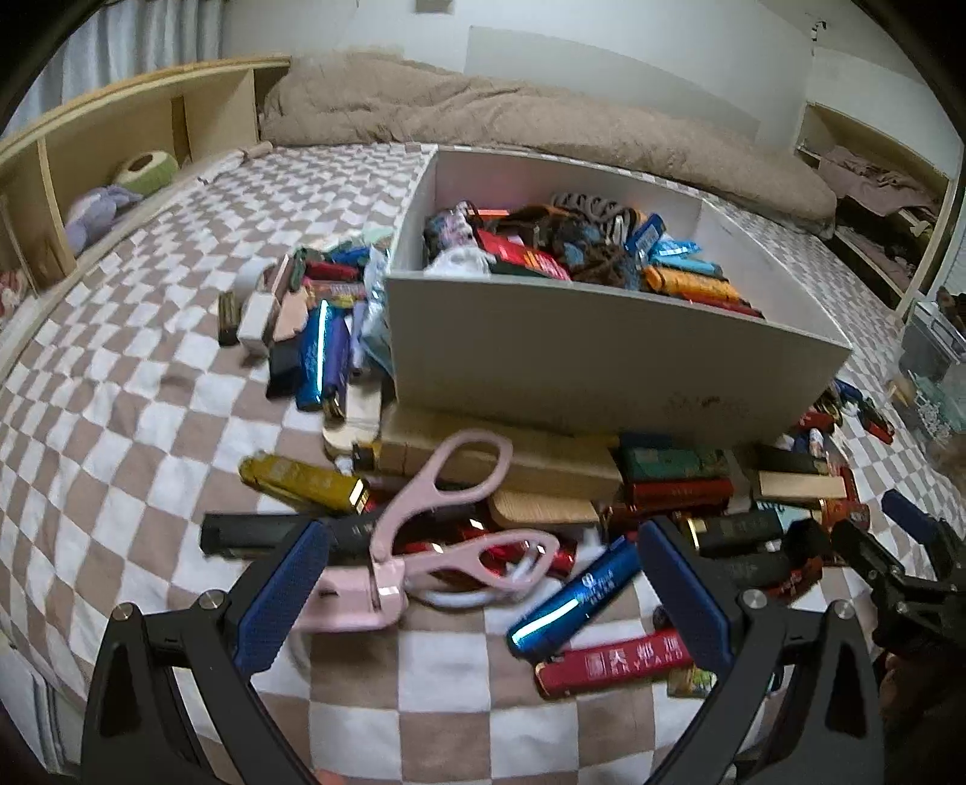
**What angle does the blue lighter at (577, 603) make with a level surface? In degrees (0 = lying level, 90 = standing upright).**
2 degrees

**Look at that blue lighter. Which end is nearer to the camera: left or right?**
left

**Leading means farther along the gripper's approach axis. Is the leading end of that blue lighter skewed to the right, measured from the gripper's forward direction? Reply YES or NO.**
YES

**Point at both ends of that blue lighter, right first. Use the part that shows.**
(635, 545) and (514, 656)

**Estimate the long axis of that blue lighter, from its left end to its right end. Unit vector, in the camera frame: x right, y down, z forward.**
(0.78, -0.39, 0.49)

